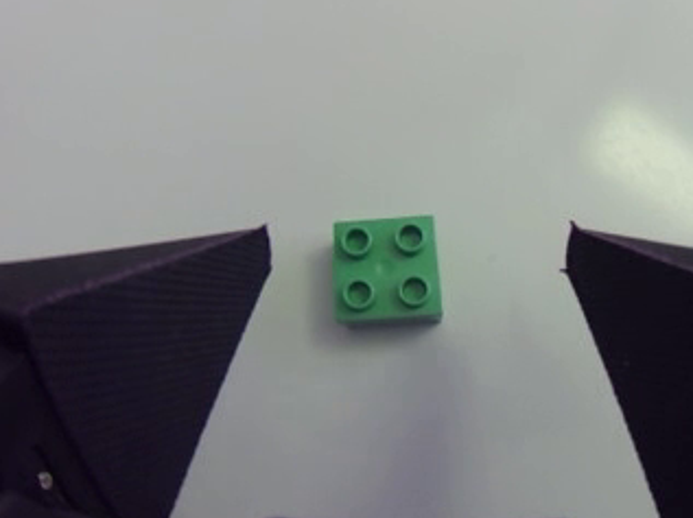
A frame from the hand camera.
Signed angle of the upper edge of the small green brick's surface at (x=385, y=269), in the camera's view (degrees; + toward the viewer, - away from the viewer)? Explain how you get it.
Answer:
Normal (right, down, forward): [-0.15, -0.15, -0.98]
Result: -7
